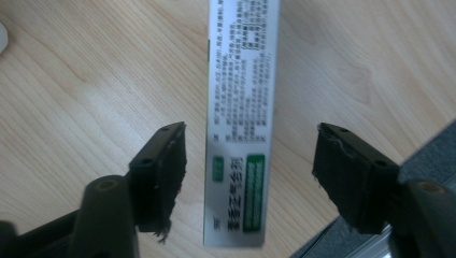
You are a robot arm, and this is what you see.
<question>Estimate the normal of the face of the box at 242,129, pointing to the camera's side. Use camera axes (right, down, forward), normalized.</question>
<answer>(0.04, 0.14, -0.99)</answer>
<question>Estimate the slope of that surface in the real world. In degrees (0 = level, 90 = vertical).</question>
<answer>1°</answer>
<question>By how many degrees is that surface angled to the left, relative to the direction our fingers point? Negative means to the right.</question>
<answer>-2</answer>
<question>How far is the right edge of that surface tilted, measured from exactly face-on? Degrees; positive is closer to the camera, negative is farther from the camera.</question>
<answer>-6</answer>
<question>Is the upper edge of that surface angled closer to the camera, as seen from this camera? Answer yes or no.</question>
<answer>yes</answer>
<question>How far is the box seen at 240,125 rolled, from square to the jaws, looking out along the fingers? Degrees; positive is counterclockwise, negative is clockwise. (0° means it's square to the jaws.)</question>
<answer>-2</answer>
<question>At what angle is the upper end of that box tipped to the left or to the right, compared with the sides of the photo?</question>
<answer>3° right</answer>
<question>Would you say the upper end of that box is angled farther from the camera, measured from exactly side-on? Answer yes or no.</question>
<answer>no</answer>
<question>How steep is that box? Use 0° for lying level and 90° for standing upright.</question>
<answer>1°</answer>
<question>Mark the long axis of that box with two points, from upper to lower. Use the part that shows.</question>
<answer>245,0 and 234,248</answer>
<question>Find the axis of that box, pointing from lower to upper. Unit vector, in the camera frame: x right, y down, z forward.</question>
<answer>(0.04, -0.99, -0.14)</answer>
